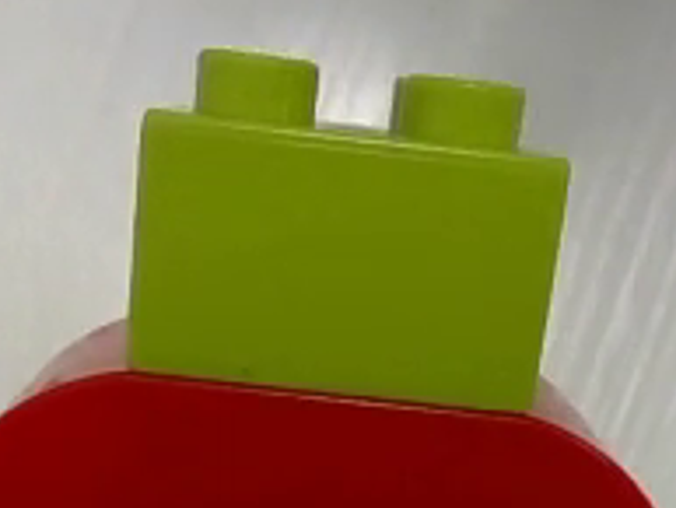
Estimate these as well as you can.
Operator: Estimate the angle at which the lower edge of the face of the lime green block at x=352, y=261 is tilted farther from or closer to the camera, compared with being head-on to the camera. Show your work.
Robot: Normal (right, down, forward): (0.02, 0.09, -1.00)
Result: 5 deg farther
